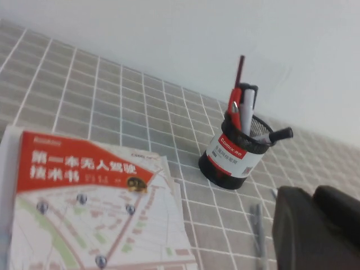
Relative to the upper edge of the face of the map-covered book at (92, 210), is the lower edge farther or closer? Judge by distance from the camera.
closer
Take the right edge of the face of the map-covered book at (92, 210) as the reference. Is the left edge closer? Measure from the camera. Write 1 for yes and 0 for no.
1
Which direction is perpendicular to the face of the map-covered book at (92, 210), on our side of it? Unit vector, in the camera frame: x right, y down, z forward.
x=0.40, y=-0.76, z=-0.51
